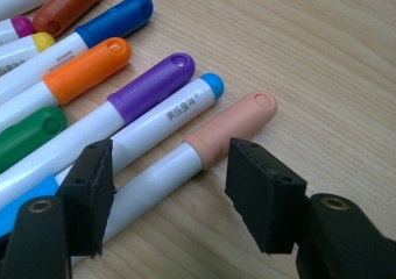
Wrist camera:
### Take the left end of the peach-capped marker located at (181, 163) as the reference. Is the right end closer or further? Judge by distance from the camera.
further

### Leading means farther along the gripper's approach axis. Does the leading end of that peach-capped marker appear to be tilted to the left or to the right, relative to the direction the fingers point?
to the right

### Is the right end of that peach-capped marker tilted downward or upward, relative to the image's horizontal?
upward

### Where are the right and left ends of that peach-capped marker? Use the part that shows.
(270, 94) and (95, 229)

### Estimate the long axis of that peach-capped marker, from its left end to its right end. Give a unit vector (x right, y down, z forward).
x=0.75, y=-0.58, z=0.33

